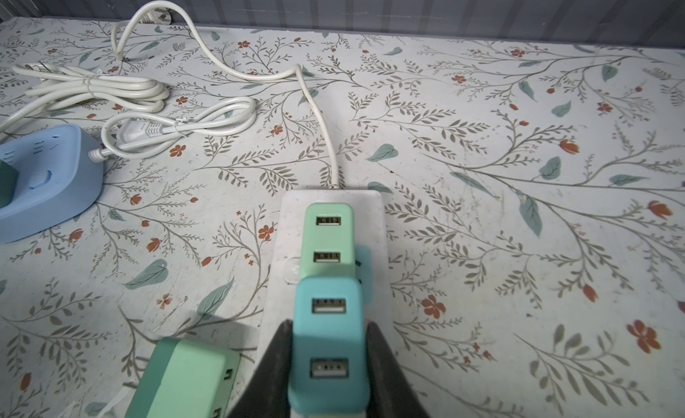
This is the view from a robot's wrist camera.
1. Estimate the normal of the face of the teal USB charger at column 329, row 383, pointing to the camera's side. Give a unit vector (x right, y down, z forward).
[0.02, -0.38, -0.92]
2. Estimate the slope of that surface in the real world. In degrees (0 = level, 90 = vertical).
7°.
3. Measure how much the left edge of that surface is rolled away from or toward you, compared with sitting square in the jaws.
2° away from me.
